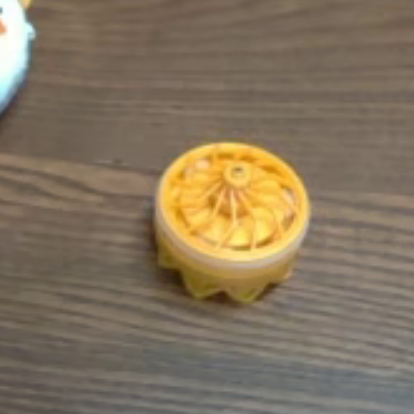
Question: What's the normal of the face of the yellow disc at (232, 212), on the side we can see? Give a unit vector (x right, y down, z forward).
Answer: (0.11, -0.64, -0.76)

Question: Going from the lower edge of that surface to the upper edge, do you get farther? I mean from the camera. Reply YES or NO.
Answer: YES

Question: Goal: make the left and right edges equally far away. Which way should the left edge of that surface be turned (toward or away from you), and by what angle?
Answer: Turn it away from me by 10 deg

